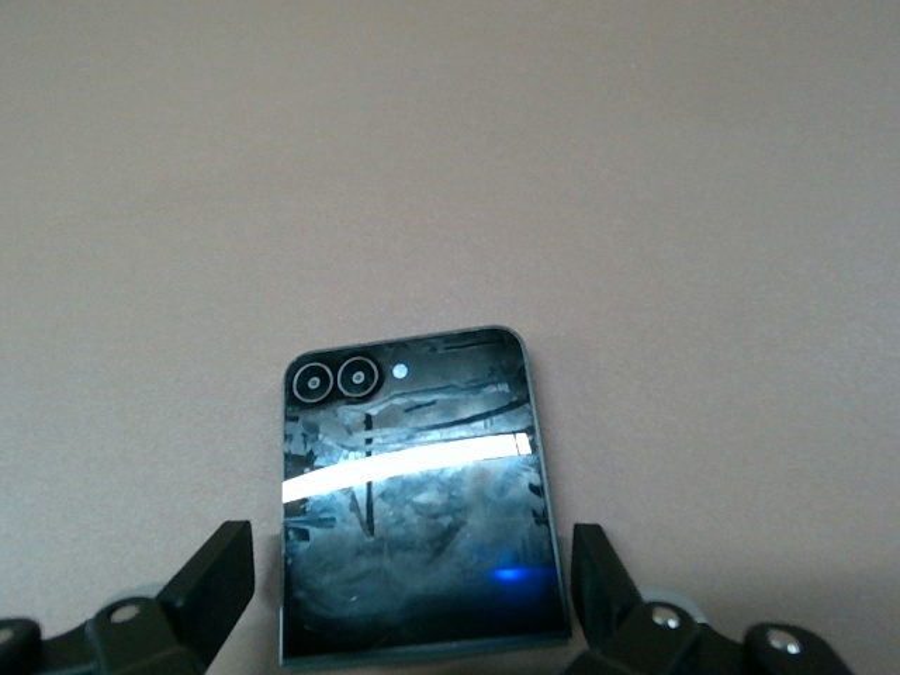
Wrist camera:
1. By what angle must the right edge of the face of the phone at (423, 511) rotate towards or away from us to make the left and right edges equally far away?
Turn it away from us by 10 deg.
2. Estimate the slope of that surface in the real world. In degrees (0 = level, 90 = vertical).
0 deg.
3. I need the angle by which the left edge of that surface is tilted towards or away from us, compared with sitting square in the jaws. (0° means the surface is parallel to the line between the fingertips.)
Away by 7 deg.
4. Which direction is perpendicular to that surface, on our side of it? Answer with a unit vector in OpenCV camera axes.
[-0.13, -0.35, -0.93]
